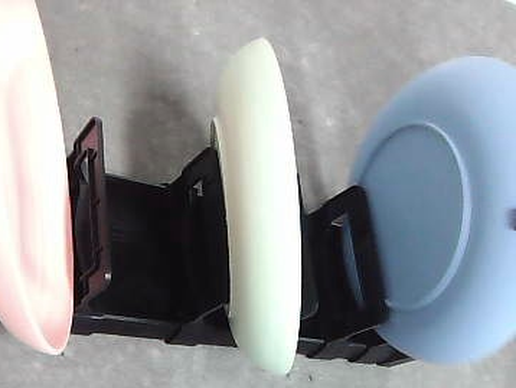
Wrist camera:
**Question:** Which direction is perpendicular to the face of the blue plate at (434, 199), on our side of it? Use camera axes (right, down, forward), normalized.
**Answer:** x=-0.88, y=-0.08, z=-0.46

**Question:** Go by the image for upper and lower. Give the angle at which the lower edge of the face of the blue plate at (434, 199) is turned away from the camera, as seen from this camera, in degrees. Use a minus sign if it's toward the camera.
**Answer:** -8

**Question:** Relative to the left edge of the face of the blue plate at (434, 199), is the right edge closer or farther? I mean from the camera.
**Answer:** closer

